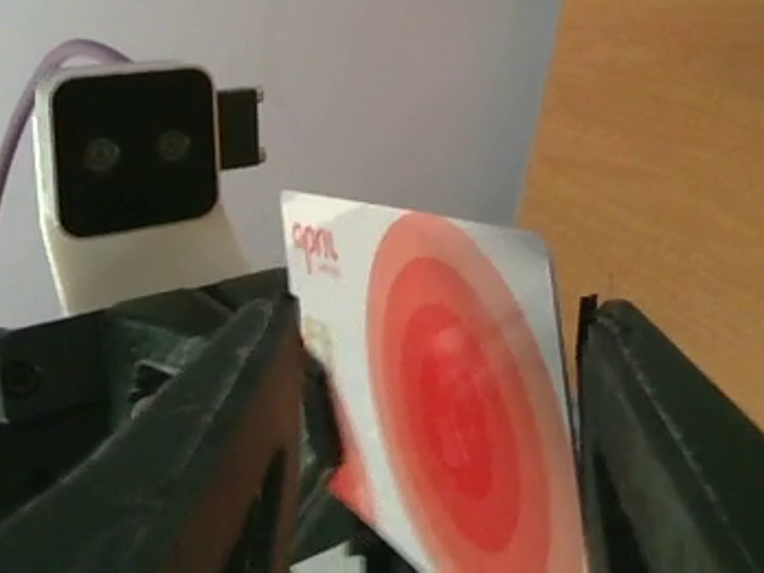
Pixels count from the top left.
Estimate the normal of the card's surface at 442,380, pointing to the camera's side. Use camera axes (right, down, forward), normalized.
[-0.87, 0.21, -0.45]
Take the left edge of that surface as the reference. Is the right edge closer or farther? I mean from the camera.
closer
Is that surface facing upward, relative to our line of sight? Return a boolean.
false
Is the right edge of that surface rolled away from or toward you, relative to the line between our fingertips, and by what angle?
57 deg toward
